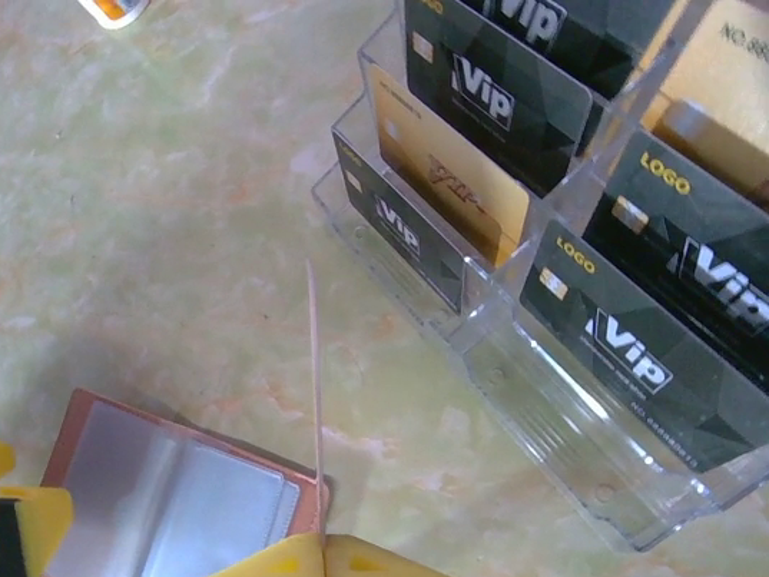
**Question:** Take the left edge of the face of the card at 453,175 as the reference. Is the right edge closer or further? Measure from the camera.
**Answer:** closer

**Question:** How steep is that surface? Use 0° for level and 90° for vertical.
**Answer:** 74 deg

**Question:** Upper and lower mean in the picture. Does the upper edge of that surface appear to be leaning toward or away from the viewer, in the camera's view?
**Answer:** toward the viewer

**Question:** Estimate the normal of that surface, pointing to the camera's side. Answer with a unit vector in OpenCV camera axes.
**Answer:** x=-0.77, y=0.58, z=-0.27

